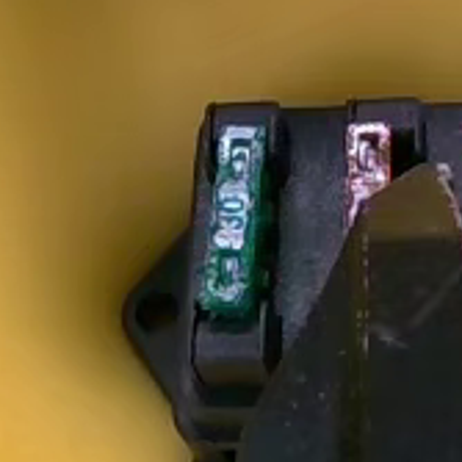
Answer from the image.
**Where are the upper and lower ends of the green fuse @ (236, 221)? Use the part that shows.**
(244, 127) and (228, 318)

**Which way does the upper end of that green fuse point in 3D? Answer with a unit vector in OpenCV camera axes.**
(0.07, -0.85, 0.52)

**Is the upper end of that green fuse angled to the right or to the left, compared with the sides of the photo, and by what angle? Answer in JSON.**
{"direction": "right", "degrees": 5}

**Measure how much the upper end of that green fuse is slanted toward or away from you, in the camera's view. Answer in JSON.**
{"direction": "away", "degrees": 32}

